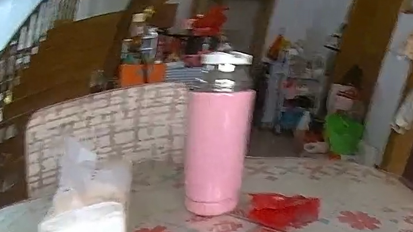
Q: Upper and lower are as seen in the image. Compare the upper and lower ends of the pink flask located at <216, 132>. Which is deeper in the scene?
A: The lower end.
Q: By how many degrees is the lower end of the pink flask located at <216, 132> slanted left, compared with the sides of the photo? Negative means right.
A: 7
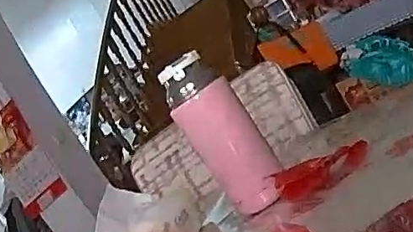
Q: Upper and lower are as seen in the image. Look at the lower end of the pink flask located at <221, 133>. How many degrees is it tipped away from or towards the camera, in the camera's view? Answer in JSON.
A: {"direction": "away", "degrees": 3}
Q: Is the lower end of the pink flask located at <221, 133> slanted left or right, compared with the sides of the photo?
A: Right.
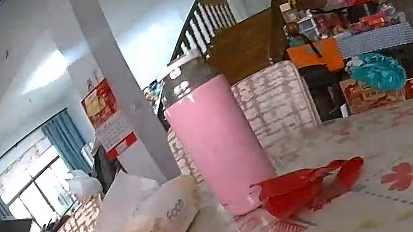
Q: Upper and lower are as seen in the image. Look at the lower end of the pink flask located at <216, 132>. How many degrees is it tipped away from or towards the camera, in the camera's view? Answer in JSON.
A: {"direction": "away", "degrees": 3}
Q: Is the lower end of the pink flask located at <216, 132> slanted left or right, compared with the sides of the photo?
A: Right.
